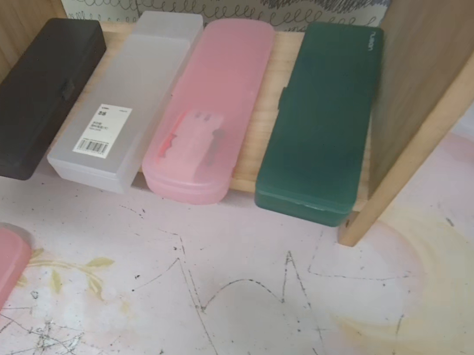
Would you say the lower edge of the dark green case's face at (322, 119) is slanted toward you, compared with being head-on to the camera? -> yes
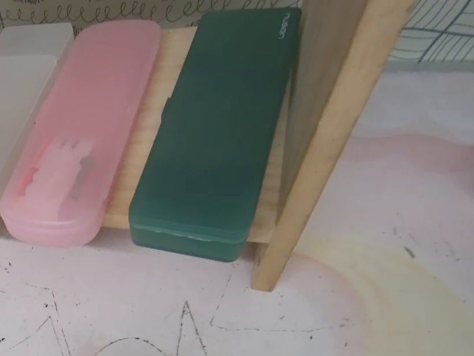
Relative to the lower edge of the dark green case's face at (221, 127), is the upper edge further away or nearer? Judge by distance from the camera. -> further away
